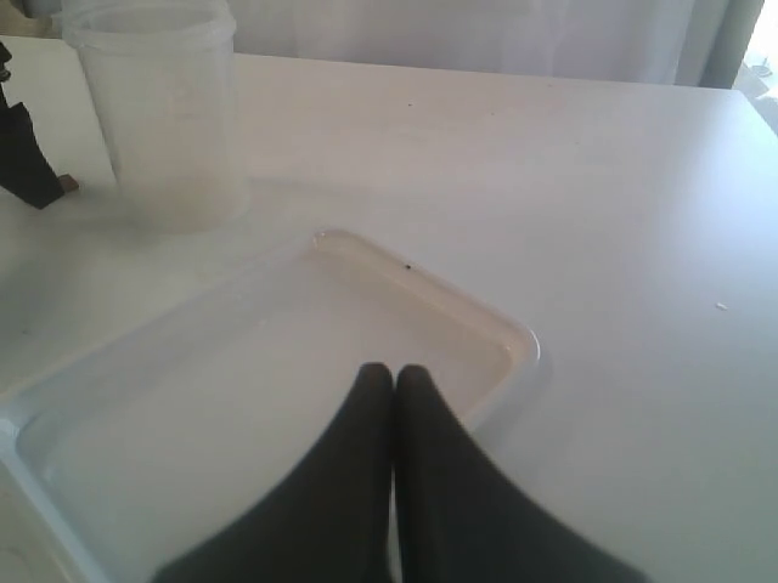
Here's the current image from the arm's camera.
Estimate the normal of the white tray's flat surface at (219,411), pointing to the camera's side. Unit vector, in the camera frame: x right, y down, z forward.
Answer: x=0.01, y=-0.78, z=-0.62
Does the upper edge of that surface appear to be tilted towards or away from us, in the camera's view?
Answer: away
